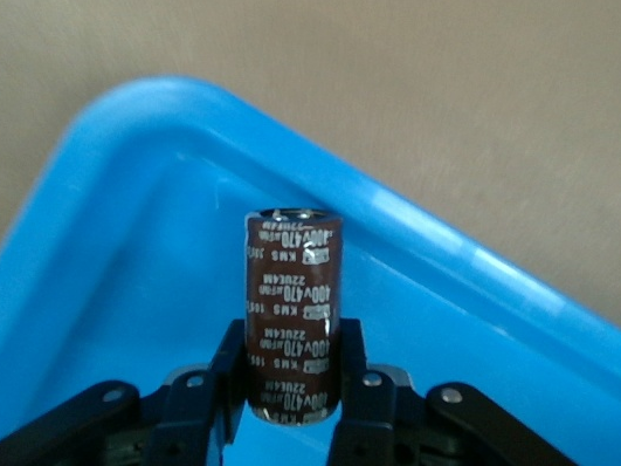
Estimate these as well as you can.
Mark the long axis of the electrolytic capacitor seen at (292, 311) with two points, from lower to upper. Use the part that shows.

(295, 425) and (290, 208)

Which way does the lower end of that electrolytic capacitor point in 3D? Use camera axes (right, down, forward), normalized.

[0.02, 0.99, 0.15]

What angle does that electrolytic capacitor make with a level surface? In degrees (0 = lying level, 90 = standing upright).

1°

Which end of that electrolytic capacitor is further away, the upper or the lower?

lower

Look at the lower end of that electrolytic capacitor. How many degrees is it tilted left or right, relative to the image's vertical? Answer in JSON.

{"direction": "right", "degrees": 1}

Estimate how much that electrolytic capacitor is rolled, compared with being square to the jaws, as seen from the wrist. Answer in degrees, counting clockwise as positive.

0

